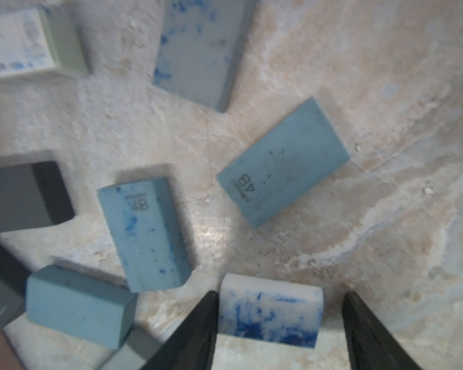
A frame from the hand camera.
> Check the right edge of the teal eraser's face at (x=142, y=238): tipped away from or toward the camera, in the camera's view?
Toward.
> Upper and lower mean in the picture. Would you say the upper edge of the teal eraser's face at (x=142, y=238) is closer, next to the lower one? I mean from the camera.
Yes.
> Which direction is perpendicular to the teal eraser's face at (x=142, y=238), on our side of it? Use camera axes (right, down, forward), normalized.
(-0.27, 0.23, -0.93)
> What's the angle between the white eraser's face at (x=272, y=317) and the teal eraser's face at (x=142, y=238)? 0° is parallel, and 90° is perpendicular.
1 degree.
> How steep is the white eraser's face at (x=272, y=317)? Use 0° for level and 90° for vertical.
1 degree.
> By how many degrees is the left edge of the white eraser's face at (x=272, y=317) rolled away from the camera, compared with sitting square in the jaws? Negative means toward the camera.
3
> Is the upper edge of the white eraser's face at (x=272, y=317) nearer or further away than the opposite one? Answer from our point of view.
Nearer.
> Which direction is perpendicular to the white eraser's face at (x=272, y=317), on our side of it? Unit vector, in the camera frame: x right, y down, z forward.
(-0.29, 0.21, -0.93)
